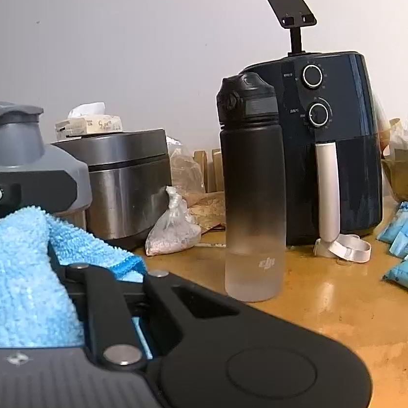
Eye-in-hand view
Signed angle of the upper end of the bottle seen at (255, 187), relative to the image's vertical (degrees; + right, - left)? -3
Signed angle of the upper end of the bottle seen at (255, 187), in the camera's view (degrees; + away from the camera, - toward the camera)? -10
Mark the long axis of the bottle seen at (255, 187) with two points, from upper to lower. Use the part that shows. (242, 72) and (252, 301)
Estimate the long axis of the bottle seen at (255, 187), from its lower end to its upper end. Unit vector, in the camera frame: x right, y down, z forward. x=-0.07, y=-0.98, z=-0.19
